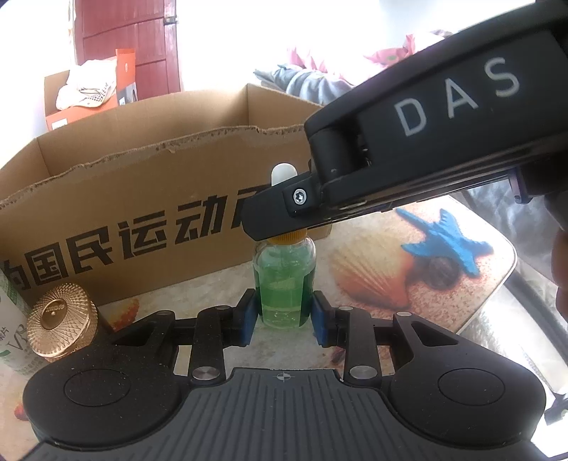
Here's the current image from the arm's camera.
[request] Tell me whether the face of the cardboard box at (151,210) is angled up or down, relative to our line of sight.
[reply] down
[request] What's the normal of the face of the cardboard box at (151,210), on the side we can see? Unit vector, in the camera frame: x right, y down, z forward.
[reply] [0.43, 0.60, -0.68]
